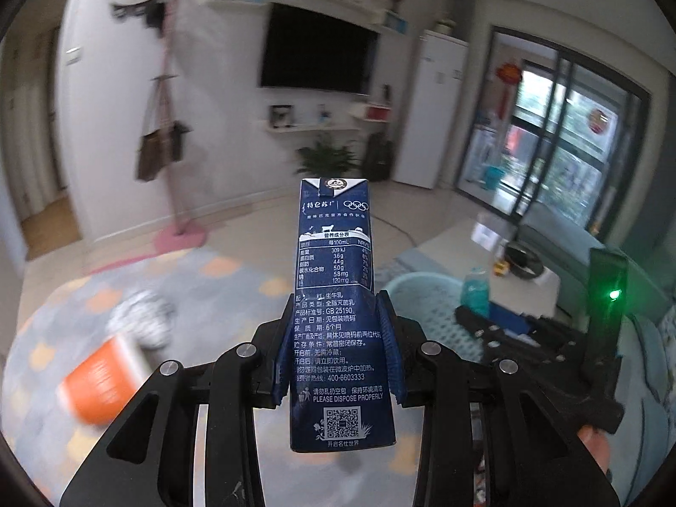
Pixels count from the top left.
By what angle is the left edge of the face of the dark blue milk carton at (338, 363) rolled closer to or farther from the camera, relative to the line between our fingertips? 3 degrees closer to the camera
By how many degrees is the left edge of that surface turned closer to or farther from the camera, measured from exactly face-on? 4 degrees closer to the camera
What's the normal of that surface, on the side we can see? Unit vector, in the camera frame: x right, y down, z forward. [0.07, -0.49, -0.87]
